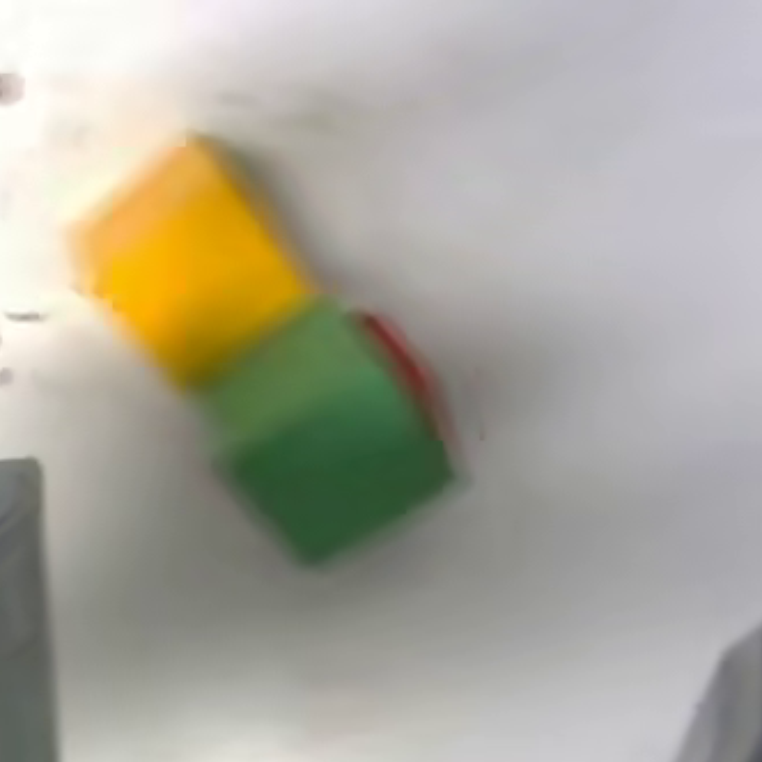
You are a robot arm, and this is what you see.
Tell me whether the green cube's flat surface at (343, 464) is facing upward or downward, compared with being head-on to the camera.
downward
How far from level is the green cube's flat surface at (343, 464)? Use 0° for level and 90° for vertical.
3°
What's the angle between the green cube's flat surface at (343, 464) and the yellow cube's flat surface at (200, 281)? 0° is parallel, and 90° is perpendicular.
3°
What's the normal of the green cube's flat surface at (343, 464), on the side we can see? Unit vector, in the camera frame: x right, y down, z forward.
(0.31, 0.38, -0.87)
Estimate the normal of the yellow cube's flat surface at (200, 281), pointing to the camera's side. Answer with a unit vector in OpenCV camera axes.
(0.35, 0.41, -0.85)
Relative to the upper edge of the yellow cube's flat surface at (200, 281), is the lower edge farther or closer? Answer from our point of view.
farther
